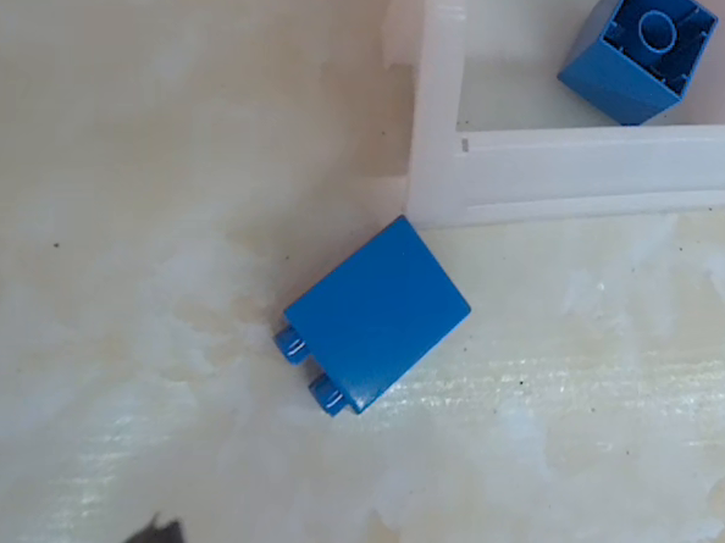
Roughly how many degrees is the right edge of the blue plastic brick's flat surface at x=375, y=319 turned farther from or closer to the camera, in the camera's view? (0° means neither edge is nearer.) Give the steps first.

Normal (right, down, forward): [0.12, -0.10, -0.99]
Result: 8° farther from the camera

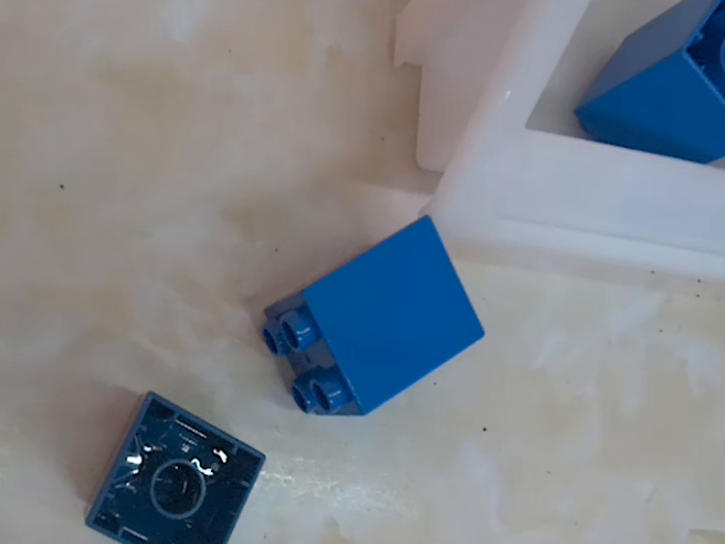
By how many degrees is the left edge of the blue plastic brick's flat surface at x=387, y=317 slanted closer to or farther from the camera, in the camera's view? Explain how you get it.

Normal (right, down, forward): [0.40, -0.17, -0.90]
Result: 26° closer to the camera

